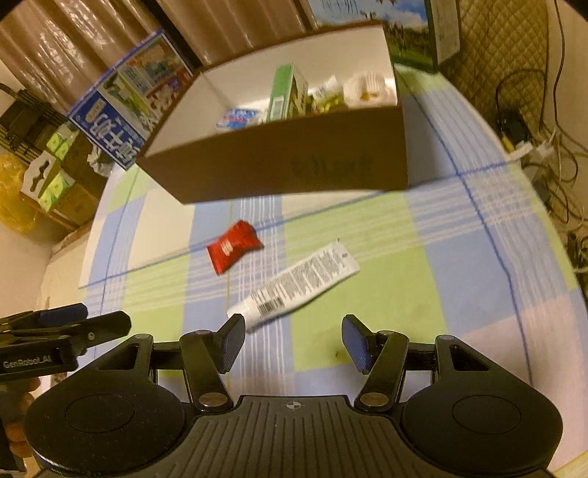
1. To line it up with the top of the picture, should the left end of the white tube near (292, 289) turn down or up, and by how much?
Turn it 32° up
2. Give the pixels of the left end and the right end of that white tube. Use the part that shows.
(233, 324) and (351, 252)
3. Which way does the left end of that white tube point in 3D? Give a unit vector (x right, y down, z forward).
x=-0.85, y=0.52, z=-0.10
